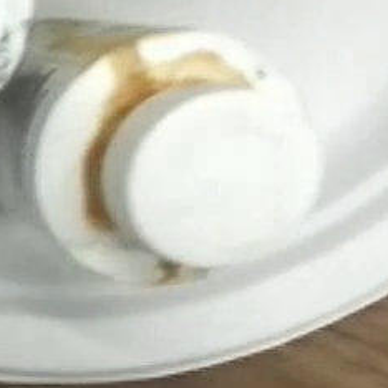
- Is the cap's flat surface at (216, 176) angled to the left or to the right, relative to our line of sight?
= right
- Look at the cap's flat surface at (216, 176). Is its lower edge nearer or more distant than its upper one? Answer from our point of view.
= more distant
